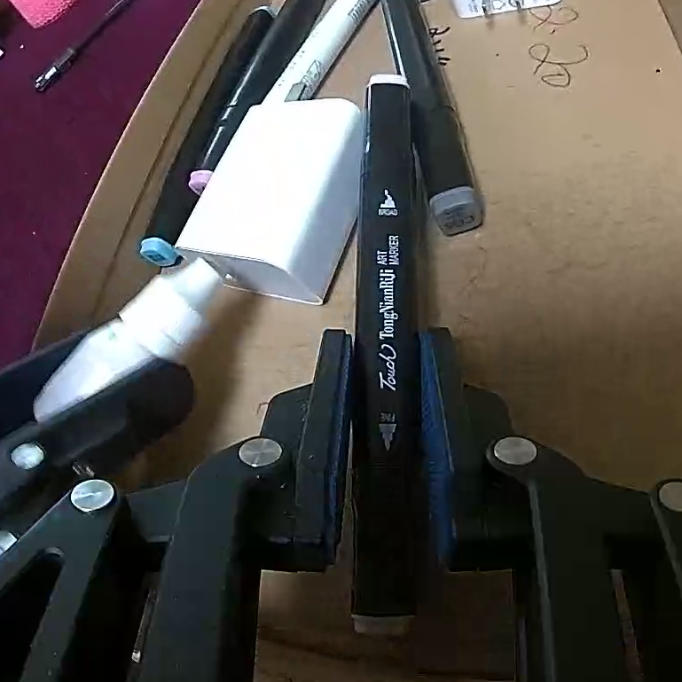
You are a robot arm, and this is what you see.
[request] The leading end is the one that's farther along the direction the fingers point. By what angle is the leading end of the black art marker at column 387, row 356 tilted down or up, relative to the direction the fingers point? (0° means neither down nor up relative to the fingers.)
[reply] 40 degrees up
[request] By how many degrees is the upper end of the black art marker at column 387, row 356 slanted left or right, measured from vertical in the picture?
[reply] 0 degrees
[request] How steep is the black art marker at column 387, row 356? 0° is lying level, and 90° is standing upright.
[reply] 1 degree
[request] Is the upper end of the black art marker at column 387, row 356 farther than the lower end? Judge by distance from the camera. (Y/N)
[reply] Y
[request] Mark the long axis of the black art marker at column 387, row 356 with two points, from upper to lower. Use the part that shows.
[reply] column 388, row 74 and column 384, row 633
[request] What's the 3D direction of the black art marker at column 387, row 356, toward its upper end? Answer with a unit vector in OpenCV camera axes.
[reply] x=0.05, y=-0.93, z=0.37
